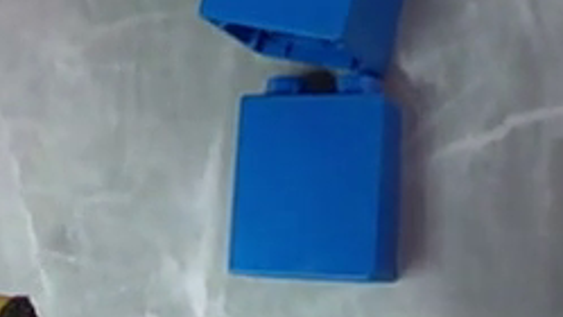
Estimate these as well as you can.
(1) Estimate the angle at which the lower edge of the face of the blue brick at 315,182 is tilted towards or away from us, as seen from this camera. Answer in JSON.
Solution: {"direction": "towards", "degrees": 7}
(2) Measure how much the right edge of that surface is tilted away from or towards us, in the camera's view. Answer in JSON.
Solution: {"direction": "towards", "degrees": 20}
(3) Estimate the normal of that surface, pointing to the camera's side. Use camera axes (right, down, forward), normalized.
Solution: x=-0.37, y=-0.14, z=-0.92
